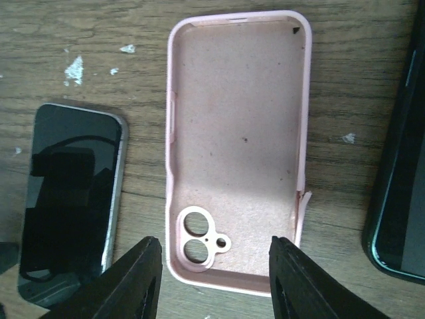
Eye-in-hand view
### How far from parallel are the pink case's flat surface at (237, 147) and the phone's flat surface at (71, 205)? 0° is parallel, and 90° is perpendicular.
1°

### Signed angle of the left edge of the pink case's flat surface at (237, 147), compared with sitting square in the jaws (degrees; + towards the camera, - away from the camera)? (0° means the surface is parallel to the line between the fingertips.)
-14

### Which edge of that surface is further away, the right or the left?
the left edge

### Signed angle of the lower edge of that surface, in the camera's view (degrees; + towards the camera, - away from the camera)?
-2

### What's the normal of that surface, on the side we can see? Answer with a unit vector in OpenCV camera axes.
[-0.26, 0.08, -0.96]

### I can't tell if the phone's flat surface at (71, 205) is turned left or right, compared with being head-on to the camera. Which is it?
left

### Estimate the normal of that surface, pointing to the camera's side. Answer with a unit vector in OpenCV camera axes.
[-0.24, 0.06, -0.97]

